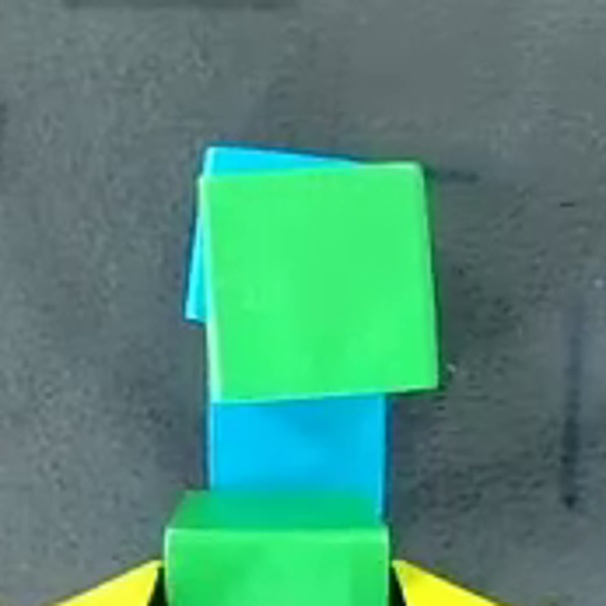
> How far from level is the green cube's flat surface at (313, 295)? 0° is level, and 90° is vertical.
1 degree
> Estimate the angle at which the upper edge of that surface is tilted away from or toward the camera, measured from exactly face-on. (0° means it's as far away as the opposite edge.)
away by 2 degrees
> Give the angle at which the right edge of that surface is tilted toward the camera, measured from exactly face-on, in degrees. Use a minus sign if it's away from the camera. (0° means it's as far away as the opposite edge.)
-3
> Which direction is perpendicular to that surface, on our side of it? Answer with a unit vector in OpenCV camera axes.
(0.03, -0.03, -1.00)
